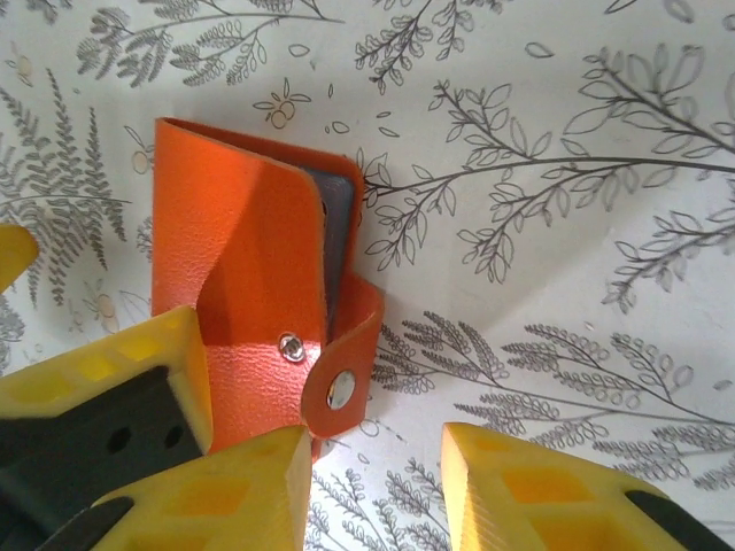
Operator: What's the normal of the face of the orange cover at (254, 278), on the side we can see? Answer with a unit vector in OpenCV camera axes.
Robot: x=-0.59, y=0.20, z=-0.78
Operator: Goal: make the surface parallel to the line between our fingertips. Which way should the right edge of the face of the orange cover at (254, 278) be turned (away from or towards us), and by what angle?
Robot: Turn it 36 deg away from us
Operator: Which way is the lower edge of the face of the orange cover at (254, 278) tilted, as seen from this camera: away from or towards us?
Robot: Away from us
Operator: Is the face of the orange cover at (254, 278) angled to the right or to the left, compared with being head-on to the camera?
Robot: To the left
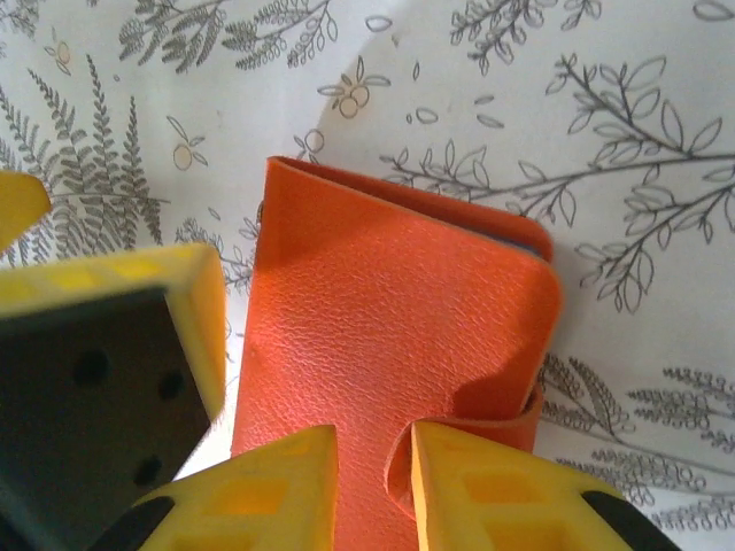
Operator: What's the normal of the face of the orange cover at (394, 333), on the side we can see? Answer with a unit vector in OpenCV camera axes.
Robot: x=-0.52, y=0.13, z=-0.84
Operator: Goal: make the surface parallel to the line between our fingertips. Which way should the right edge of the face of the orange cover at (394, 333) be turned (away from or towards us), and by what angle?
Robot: Turn it 31 deg away from us
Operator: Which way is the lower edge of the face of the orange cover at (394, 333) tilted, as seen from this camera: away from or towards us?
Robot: Away from us
